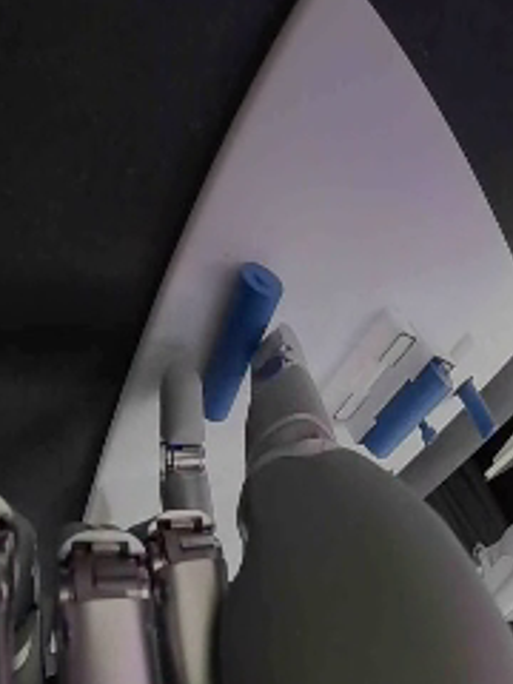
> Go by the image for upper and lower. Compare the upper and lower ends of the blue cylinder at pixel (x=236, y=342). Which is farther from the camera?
Lower.
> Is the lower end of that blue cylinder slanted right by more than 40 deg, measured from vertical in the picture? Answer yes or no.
No.
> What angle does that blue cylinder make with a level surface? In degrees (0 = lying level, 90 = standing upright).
2 deg.
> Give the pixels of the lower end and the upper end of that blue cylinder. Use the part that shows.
(x=206, y=416) and (x=267, y=268)
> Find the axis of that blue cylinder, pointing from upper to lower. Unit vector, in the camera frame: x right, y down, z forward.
(-0.40, 0.70, 0.59)
